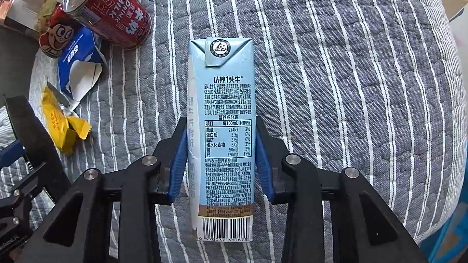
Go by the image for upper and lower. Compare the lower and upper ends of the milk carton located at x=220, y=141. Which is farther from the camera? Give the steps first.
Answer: Ends: upper x=220, y=37; lower x=221, y=242
Axis, lower to upper (right, down, forward): [-0.01, -1.00, -0.09]
Result: lower
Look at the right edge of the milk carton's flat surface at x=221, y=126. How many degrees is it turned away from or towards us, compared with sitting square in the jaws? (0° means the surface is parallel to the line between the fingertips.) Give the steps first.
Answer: Normal (right, down, forward): [0.05, 0.10, -0.99]
Line between the fingertips: [1.00, -0.01, 0.07]
Result: 1 degree towards
